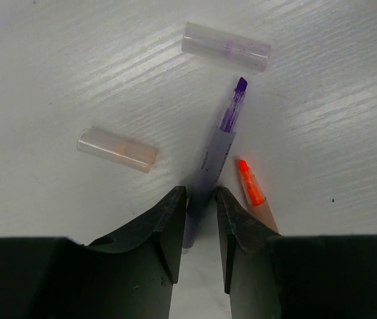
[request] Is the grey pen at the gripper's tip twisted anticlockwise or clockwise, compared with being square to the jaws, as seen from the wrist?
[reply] Clockwise
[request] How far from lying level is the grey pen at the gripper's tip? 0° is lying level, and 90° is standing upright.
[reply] 4°
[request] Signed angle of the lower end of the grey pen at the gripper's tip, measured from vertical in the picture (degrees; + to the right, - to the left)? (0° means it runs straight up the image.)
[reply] -20
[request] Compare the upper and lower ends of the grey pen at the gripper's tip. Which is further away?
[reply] Lower
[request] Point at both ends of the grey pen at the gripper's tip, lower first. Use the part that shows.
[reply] (181, 247) and (244, 78)
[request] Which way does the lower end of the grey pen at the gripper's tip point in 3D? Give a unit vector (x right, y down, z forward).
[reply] [-0.30, 0.89, 0.33]
